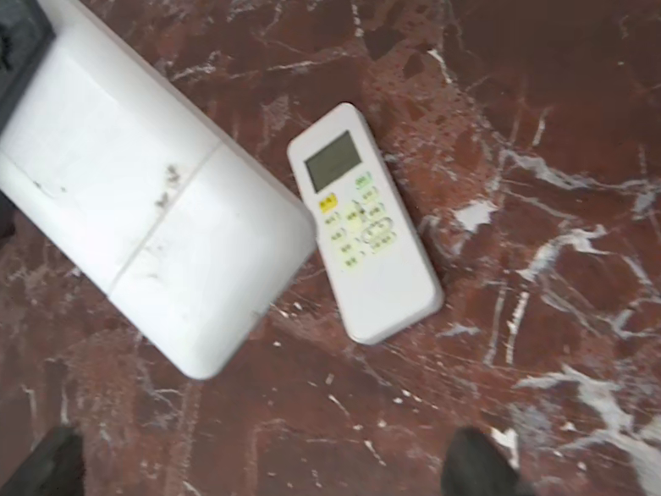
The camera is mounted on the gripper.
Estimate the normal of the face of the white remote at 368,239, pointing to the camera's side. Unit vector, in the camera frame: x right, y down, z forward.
(-0.54, -0.22, -0.81)
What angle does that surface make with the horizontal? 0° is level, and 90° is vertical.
1°
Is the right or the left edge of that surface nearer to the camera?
right
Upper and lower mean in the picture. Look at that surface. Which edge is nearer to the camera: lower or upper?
lower
